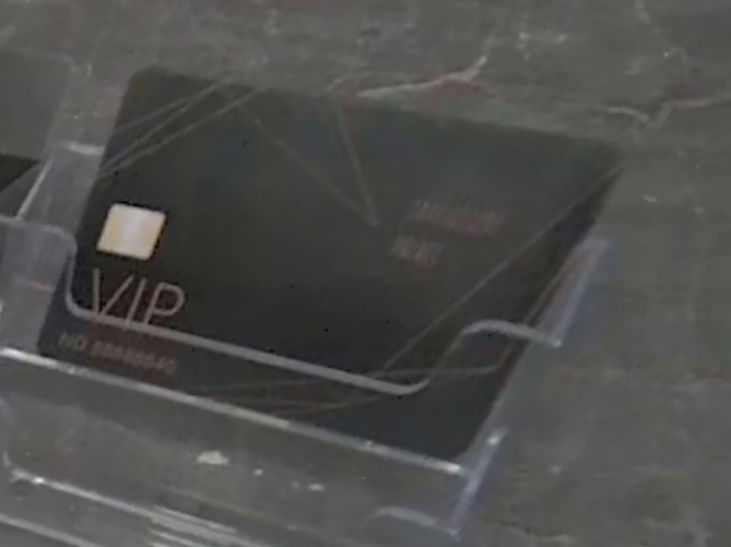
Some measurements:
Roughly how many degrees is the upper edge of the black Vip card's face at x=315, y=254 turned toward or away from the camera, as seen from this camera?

1° toward.

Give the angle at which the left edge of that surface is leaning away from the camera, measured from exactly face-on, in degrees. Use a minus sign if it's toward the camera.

3

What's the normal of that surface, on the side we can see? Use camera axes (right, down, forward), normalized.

[-0.02, 0.03, -1.00]

